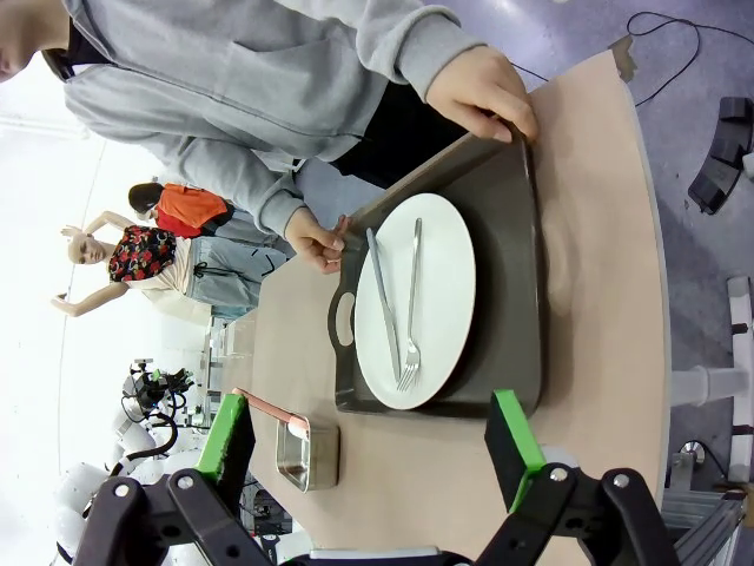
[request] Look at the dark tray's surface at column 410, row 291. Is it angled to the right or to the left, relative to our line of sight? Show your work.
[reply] Normal (right, down, forward): [-0.82, -0.19, -0.55]
Result: left
